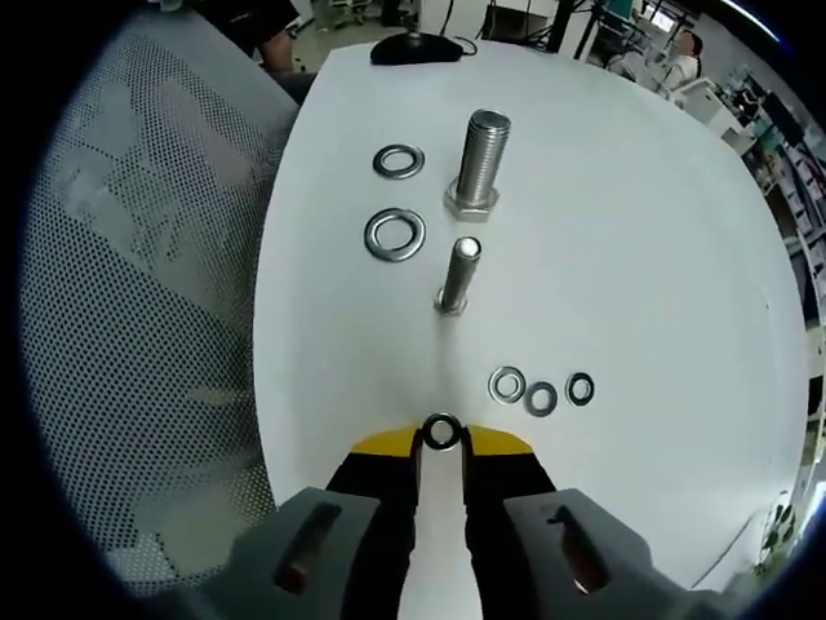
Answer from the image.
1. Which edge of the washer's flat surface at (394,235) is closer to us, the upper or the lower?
lower
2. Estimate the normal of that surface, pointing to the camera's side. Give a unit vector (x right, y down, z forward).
(-0.03, -0.27, -0.96)
